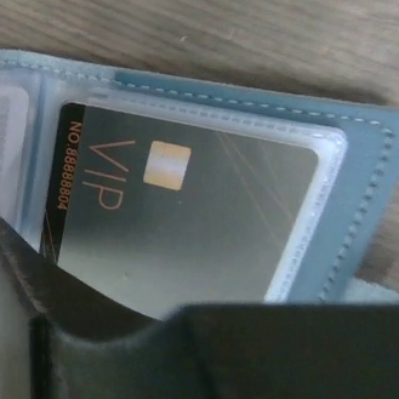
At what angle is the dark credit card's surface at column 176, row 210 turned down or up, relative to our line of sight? Down by 28°.
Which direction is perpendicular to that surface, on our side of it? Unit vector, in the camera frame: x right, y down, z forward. x=0.13, y=0.45, z=-0.88
